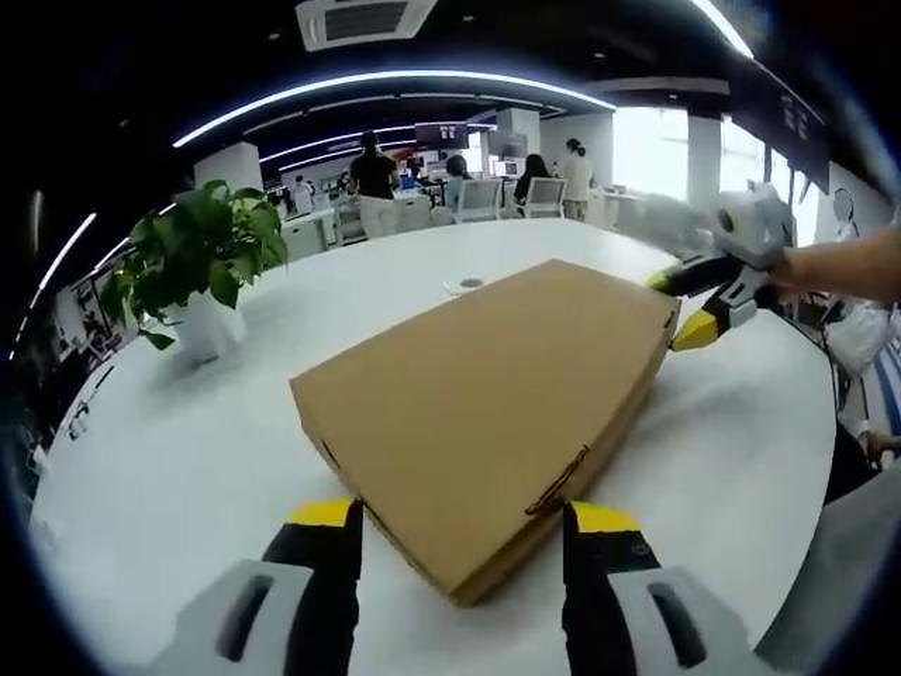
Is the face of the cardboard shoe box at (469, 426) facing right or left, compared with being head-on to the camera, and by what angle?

3 degrees left.

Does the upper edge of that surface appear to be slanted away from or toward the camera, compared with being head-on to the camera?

Away from the camera.

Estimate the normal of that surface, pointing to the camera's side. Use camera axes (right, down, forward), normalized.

x=-0.08, y=-0.84, z=-0.54

